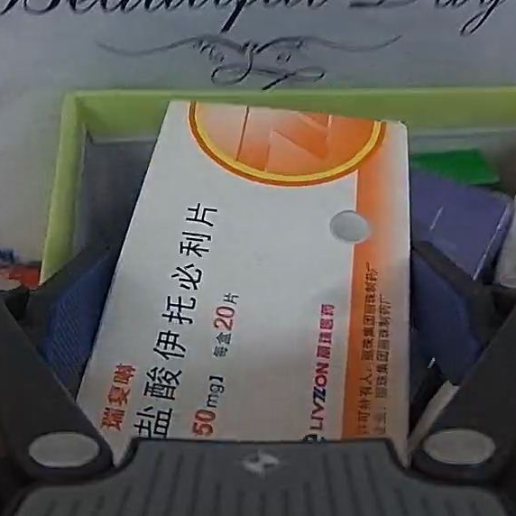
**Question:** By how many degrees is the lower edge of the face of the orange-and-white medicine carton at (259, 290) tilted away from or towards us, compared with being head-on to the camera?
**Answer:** Towards by 26 deg.

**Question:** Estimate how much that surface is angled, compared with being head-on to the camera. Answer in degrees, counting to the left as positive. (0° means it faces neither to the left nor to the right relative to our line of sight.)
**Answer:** -4

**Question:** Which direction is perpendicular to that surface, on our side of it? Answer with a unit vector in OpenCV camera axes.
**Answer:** x=0.06, y=-0.48, z=-0.88

